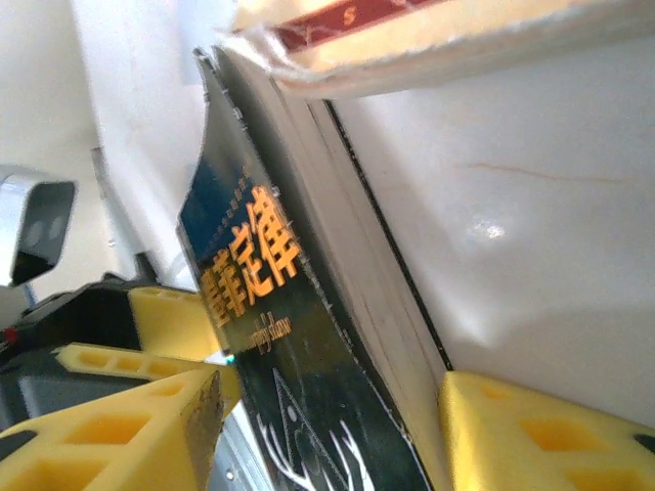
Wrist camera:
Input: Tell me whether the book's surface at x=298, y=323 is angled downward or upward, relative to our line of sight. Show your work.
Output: Normal (right, down, forward): x=-0.80, y=0.27, z=-0.54
Result: downward
